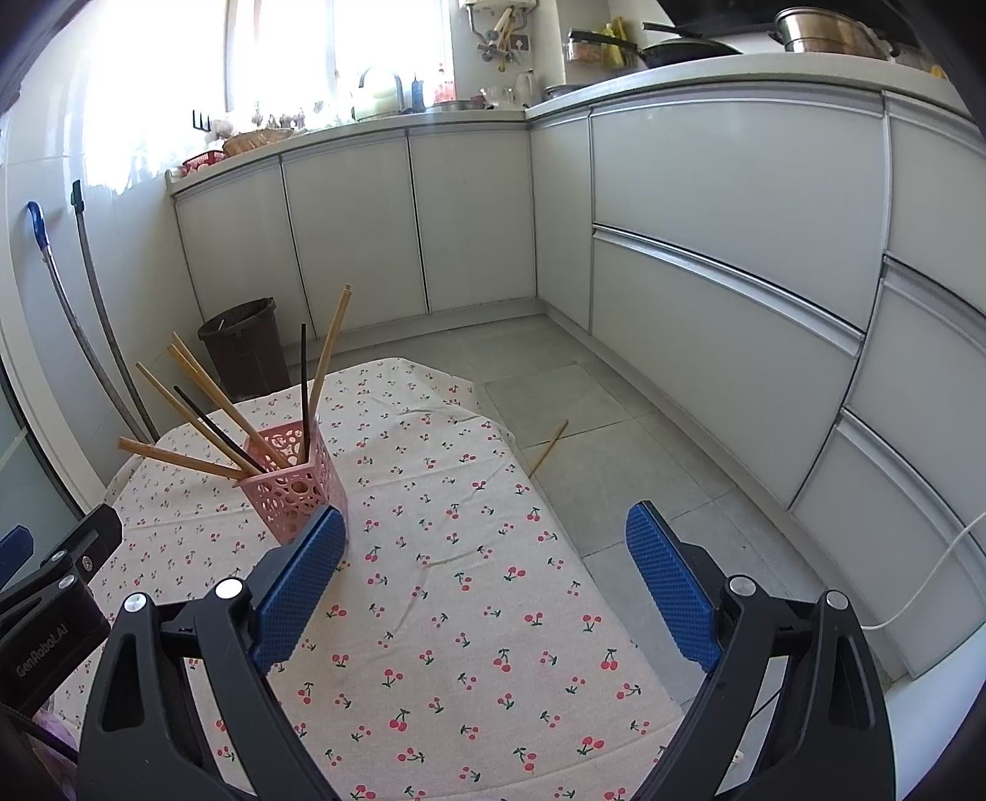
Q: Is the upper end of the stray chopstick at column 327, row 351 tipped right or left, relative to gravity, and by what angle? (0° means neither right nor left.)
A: Right by 32 degrees
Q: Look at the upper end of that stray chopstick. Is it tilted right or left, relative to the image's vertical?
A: Right
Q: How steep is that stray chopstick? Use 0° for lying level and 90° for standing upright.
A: 58 degrees
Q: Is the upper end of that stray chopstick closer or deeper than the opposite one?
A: Closer
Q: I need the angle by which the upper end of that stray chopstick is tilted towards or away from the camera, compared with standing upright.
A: Away from the camera by 2 degrees
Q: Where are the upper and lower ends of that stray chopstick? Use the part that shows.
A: column 349, row 284 and column 309, row 419
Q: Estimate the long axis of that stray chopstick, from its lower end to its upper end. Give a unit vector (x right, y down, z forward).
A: x=0.40, y=-0.88, z=-0.25
